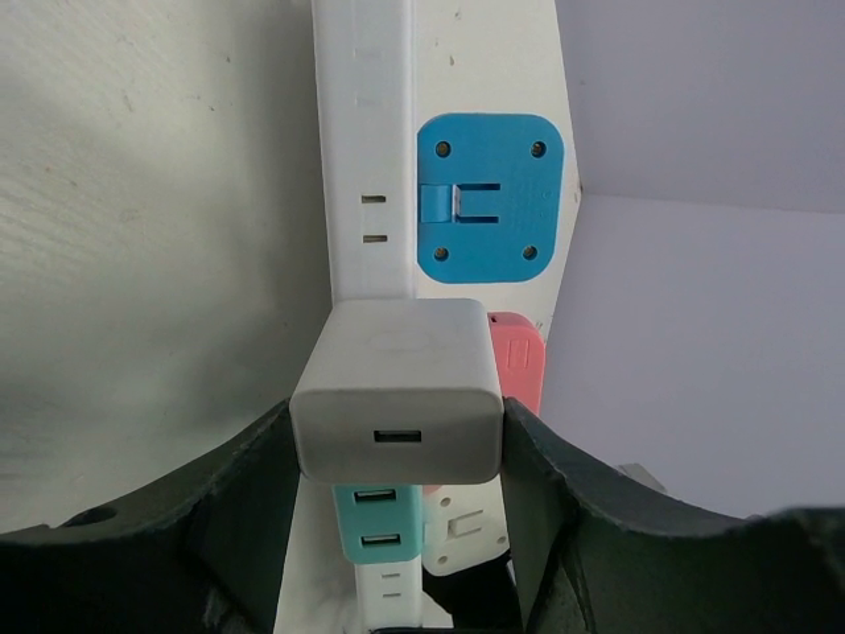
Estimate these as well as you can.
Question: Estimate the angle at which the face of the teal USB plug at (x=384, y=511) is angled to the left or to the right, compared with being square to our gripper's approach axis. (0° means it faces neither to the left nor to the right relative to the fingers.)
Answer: to the right by 4°

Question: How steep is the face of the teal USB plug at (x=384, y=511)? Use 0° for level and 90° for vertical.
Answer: 60°

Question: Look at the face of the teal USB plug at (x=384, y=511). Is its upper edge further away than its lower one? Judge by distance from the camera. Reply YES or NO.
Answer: NO

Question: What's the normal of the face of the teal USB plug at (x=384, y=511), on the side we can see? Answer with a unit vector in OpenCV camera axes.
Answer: x=0.06, y=0.43, z=-0.90

